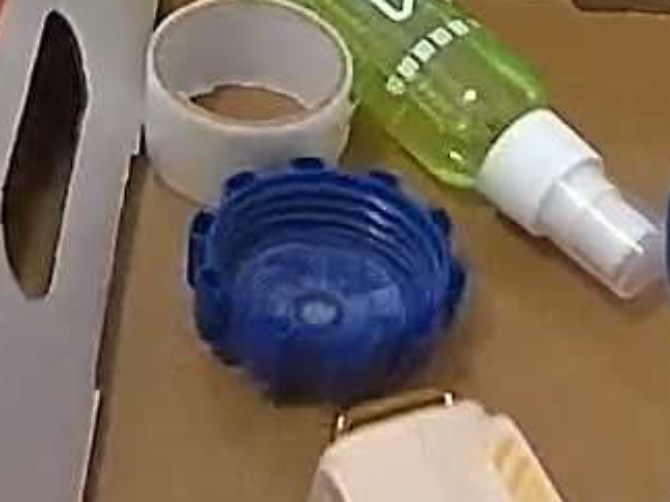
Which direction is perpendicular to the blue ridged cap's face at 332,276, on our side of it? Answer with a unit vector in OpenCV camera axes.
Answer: [0.07, -0.58, -0.81]
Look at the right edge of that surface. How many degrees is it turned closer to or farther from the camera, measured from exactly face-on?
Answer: farther by 5°
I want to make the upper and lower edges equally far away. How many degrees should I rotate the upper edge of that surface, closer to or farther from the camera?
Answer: turn it closer to the camera by 35°
